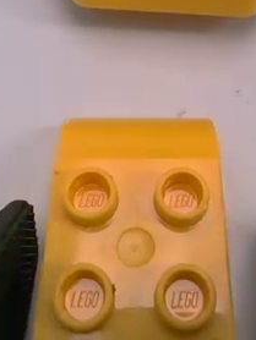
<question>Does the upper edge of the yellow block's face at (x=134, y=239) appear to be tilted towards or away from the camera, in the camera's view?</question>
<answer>Away.</answer>
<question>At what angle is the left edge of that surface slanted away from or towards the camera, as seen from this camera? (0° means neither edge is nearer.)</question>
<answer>0°.</answer>
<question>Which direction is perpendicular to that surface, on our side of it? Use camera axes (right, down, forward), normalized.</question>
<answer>[-0.02, -0.31, -0.95]</answer>
